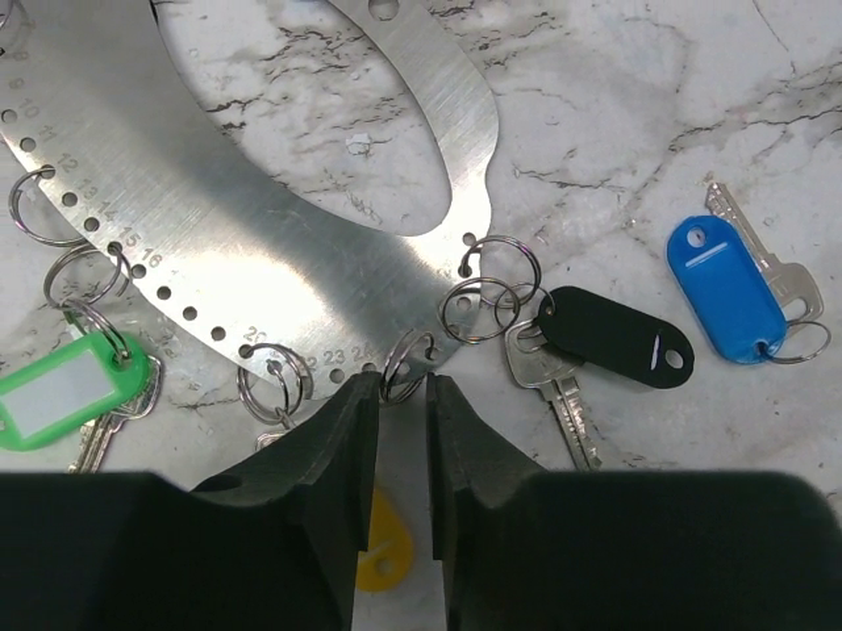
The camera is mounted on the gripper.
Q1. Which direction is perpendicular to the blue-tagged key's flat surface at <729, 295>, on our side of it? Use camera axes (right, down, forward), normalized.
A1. (-0.11, -0.04, -0.99)

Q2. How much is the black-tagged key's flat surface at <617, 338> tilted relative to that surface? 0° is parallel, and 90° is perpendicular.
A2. 11°.

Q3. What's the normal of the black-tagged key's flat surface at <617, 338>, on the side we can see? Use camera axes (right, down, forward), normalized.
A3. (0.04, -0.15, -0.99)

